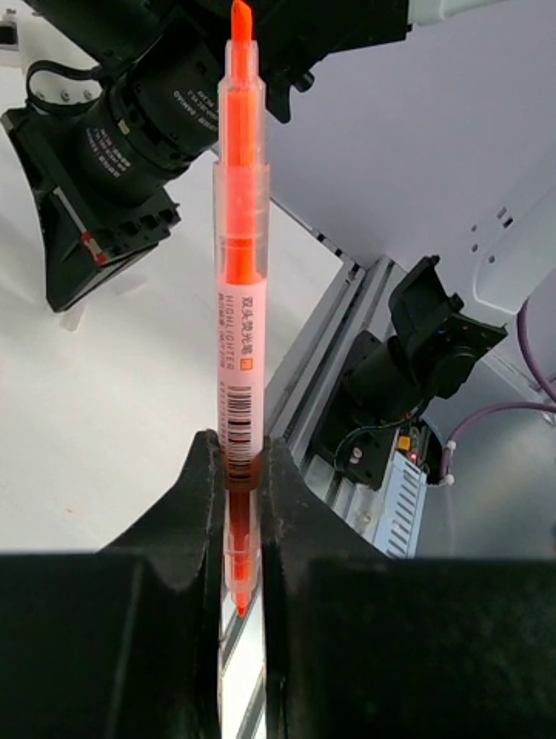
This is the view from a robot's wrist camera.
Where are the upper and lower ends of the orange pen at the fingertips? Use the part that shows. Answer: (x=245, y=0) and (x=241, y=615)
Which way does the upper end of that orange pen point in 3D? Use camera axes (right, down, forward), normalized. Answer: (0.03, -0.92, -0.38)
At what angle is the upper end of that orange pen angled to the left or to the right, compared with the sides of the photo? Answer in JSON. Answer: {"direction": "none", "degrees": 0}
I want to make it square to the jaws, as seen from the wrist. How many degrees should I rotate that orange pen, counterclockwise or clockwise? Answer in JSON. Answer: {"turn": "none", "degrees": 0}
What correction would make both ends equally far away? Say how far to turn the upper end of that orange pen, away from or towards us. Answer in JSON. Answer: {"turn": "away", "degrees": 23}
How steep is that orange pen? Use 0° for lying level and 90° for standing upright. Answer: 51°.
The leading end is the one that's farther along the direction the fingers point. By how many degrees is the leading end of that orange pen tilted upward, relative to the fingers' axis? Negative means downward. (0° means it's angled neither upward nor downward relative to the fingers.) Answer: 64
